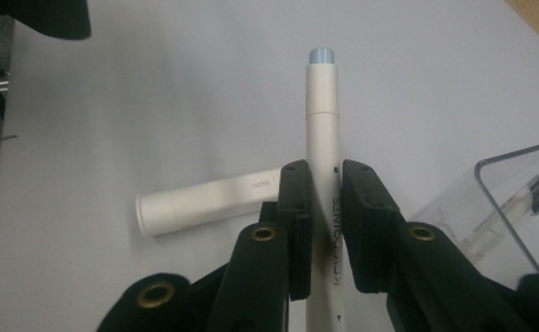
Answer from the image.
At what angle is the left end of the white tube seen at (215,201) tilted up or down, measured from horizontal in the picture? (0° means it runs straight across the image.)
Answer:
14 degrees down
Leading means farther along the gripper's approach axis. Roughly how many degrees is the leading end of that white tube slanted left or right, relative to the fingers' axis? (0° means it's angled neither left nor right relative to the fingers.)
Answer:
70 degrees right
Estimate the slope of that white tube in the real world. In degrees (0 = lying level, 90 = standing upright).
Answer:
1 degree
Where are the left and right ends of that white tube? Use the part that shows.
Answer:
(139,220) and (283,184)
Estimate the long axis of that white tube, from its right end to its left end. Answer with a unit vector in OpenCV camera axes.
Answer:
(-0.95, 0.22, -0.22)
